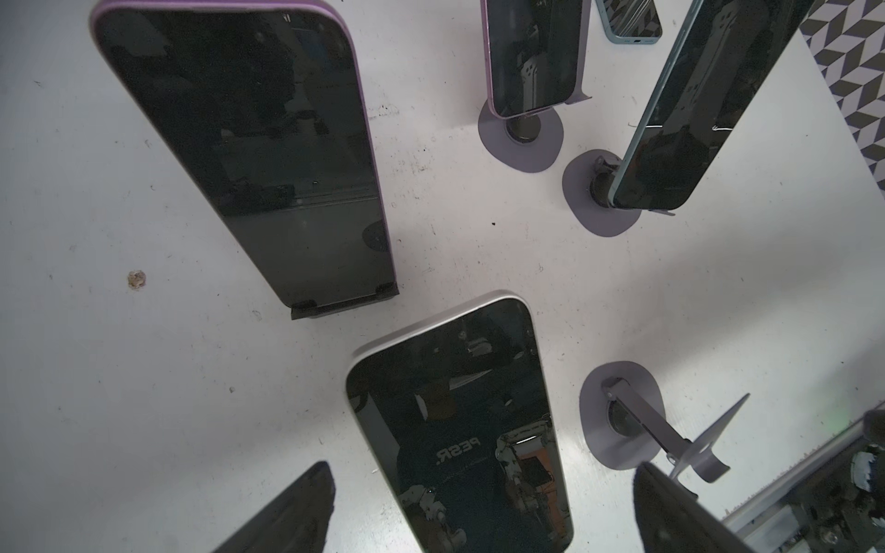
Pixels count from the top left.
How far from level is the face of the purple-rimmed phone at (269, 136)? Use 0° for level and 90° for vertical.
70°.
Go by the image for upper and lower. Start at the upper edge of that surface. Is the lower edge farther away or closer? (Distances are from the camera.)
Farther away.
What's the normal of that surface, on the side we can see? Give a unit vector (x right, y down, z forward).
x=0.30, y=0.78, z=-0.55
